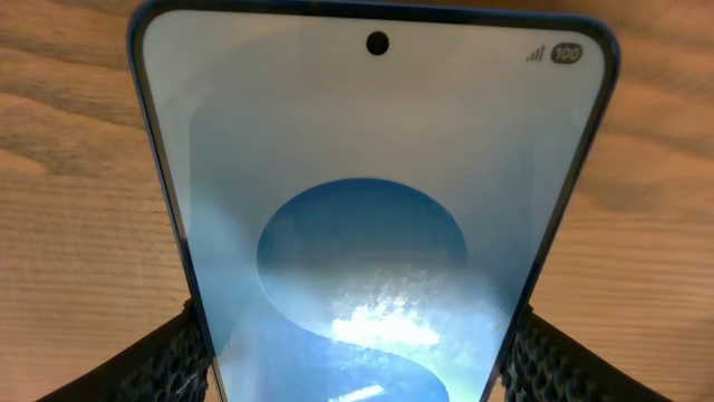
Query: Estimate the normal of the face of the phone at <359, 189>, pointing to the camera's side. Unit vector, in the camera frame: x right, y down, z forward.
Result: x=-0.02, y=0.47, z=-0.88
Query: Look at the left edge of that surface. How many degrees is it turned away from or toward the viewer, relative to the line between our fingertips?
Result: Away by 1°
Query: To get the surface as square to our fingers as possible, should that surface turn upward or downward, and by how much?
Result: Turn it up by 2°
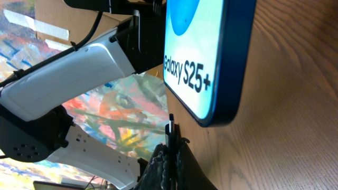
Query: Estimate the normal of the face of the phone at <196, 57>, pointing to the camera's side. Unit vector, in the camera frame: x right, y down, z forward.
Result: x=-0.98, y=0.00, z=-0.22
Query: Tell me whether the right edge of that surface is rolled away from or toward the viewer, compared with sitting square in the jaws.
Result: Toward
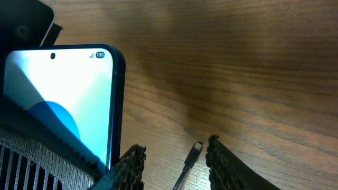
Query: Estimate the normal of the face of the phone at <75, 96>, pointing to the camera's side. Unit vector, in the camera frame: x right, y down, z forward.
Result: x=-0.30, y=-0.06, z=-0.95
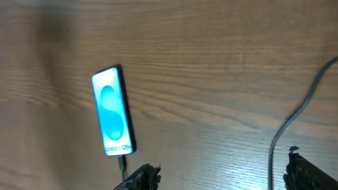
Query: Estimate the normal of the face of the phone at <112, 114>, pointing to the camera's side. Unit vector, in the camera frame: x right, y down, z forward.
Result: x=-0.61, y=0.04, z=-0.79
